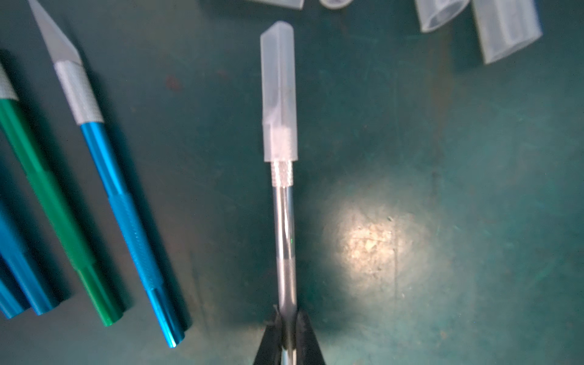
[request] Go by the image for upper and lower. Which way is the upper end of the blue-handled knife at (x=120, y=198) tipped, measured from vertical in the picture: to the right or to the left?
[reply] to the left
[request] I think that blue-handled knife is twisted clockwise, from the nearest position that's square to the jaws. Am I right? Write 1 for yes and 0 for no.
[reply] 0
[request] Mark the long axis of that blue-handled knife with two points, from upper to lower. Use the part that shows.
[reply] (x=42, y=1) and (x=177, y=344)
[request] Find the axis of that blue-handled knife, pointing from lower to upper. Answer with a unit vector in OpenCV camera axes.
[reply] x=-0.26, y=-0.96, z=-0.12
